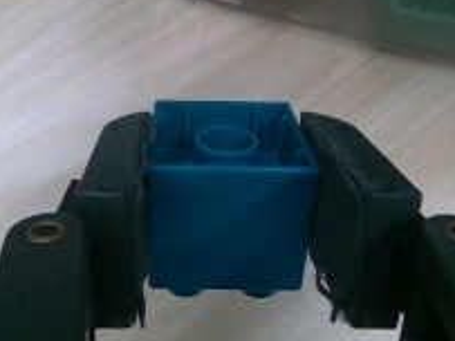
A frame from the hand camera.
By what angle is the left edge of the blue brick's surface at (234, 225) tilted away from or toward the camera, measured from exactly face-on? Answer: Toward by 4°
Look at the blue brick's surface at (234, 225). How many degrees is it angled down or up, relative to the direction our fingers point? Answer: Up by 2°
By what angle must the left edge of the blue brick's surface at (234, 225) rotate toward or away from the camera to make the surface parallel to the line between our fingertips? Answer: Turn it toward the camera by 2°
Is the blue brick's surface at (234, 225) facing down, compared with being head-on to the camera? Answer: Yes
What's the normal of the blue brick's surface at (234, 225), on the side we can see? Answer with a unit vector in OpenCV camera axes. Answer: x=0.05, y=0.35, z=-0.94
